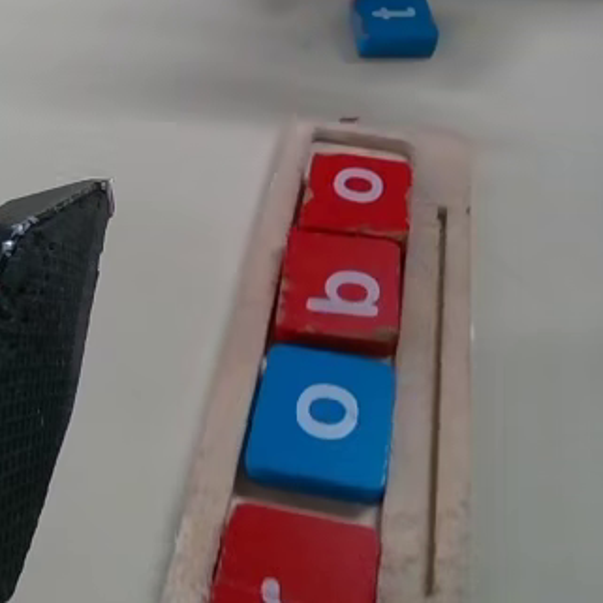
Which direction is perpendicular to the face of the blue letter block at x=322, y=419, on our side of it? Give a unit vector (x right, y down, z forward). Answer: x=0.05, y=-0.57, z=-0.82
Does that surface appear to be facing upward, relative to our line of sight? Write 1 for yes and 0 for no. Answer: 1
